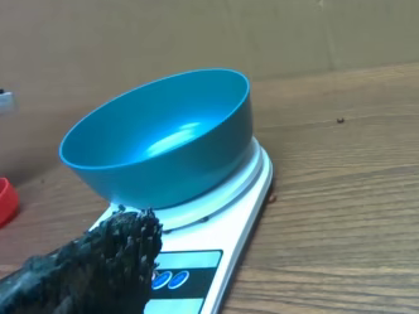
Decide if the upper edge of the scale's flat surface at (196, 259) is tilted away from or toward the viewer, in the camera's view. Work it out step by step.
Normal (right, down, forward): (-0.35, -0.74, -0.57)
Result: Away from the viewer
